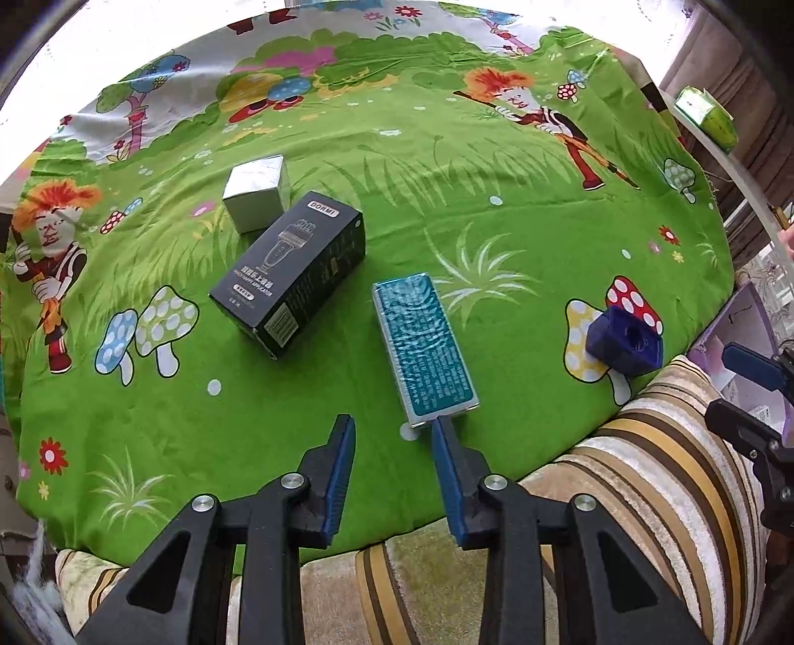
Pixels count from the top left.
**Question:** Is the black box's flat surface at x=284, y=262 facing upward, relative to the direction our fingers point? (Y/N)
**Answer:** Y

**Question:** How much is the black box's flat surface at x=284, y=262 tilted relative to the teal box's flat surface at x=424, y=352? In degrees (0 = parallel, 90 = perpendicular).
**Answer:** 1°

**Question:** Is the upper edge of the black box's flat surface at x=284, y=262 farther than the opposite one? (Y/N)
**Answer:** Y

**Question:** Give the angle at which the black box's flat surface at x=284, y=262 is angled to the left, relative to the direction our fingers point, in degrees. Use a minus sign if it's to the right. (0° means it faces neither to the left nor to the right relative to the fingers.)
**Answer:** 0

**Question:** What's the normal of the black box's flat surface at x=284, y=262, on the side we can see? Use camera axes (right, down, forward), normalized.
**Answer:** (0.03, -0.41, -0.91)

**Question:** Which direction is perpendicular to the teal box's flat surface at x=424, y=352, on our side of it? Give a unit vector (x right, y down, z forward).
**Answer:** (0.01, -0.41, -0.91)

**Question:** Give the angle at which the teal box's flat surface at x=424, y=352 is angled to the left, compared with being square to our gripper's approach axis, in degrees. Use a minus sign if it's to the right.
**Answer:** 2

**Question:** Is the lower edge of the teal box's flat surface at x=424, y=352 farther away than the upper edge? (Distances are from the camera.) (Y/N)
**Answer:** N

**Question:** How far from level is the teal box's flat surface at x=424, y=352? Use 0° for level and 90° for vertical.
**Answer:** 1°

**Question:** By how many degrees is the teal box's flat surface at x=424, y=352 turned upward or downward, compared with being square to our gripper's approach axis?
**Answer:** upward by 35°

